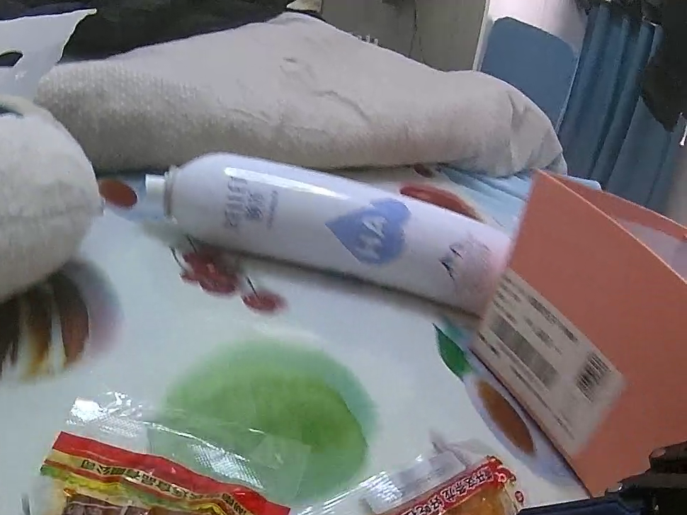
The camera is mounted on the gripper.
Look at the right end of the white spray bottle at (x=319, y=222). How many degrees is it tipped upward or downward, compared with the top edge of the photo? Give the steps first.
Ends: right (x=502, y=283); left (x=129, y=185)
Result: down by 15°
